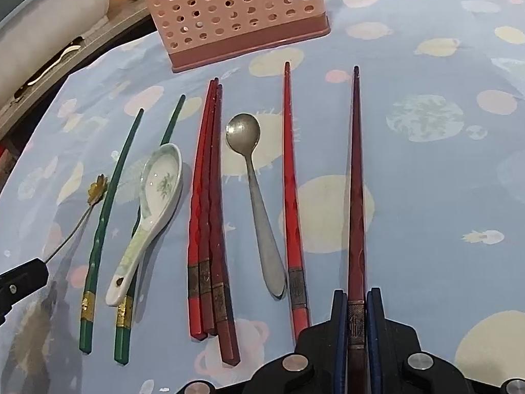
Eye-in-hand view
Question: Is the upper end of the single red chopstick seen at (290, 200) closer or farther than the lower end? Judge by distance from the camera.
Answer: farther

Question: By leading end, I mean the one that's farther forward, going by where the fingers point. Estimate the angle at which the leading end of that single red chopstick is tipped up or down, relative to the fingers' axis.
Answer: up by 42°

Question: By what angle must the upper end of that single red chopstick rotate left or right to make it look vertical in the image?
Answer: turn it right by 3°

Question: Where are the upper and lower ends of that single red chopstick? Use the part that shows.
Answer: (287, 61) and (302, 338)

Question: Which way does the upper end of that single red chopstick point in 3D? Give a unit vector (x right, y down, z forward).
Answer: x=0.01, y=-0.77, z=0.63

